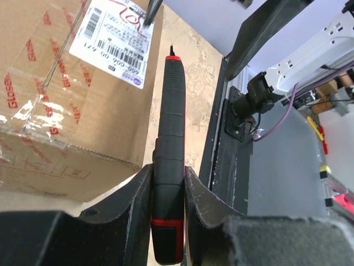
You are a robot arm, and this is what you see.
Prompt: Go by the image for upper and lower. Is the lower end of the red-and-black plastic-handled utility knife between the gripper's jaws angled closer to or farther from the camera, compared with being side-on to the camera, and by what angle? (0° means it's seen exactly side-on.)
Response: closer by 27°

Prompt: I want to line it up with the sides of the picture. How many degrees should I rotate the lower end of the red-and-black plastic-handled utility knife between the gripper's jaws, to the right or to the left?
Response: turn it right by 2°

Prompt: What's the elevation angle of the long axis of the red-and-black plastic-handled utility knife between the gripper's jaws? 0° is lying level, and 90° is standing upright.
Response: 3°

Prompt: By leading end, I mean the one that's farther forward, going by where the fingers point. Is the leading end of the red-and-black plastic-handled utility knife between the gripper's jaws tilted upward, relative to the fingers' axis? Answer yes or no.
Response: yes

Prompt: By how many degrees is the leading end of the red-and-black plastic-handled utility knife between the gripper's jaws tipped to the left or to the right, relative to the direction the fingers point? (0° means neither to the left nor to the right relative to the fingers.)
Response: right by 1°

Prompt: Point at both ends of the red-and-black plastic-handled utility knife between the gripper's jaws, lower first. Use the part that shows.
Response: 165,264 and 174,45

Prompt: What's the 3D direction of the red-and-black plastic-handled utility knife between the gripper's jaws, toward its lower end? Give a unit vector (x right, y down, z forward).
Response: x=-0.02, y=0.90, z=-0.44

